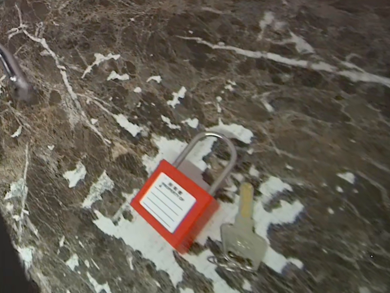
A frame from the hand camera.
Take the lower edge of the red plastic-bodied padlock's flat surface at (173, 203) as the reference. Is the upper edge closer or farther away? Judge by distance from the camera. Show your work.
Normal (right, down, forward): (-0.20, -0.32, -0.92)
Result: farther away
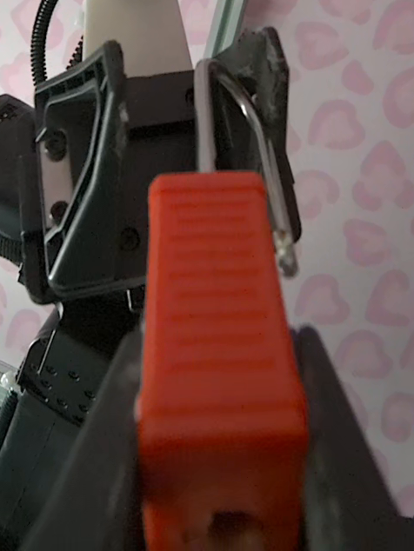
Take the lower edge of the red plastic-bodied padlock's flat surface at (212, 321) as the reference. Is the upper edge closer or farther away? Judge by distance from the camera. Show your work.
Normal (right, down, forward): (-0.05, -0.68, -0.73)
Result: farther away
